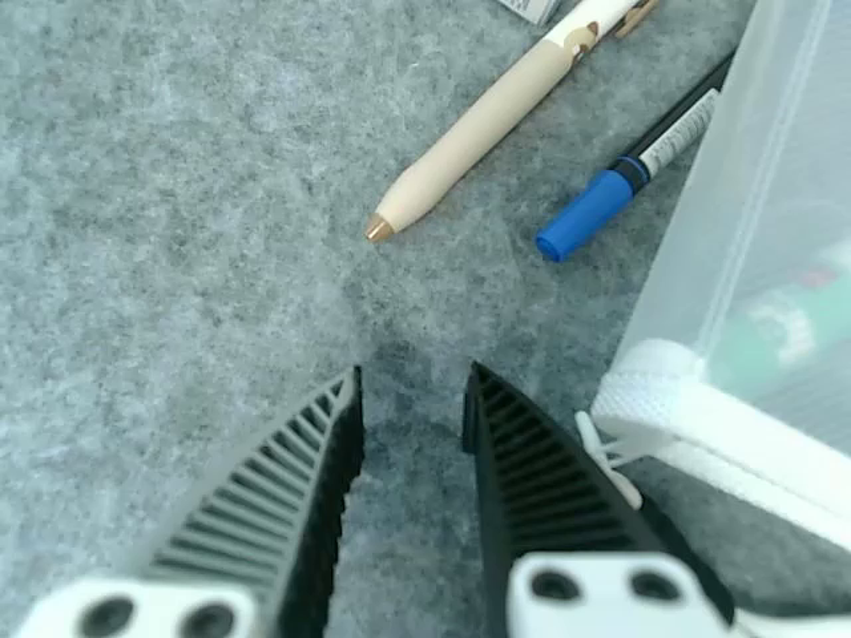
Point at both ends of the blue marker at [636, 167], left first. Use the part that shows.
[544, 256] and [743, 63]
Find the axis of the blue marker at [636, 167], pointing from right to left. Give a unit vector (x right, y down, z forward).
[-0.71, 0.67, -0.19]
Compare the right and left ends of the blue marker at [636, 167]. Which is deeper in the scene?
Right
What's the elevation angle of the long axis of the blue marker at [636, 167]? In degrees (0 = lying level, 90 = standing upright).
4 degrees
